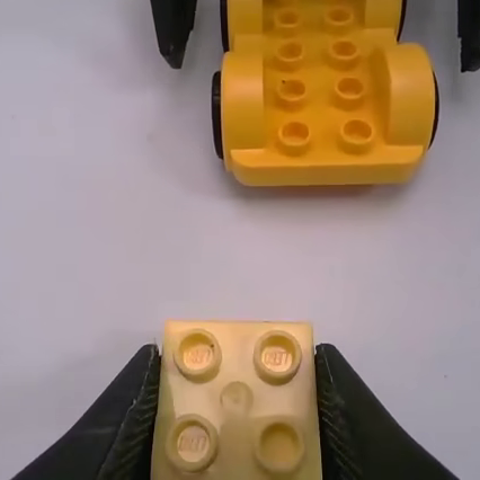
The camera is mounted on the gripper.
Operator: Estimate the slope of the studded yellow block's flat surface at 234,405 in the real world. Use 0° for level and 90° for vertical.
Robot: 1 deg
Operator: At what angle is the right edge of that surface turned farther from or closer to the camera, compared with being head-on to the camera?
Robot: closer to the camera by 2 deg
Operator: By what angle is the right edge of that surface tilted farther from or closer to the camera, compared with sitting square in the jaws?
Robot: closer to the camera by 3 deg
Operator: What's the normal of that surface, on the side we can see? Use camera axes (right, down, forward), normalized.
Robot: x=-0.03, y=-0.46, z=-0.89
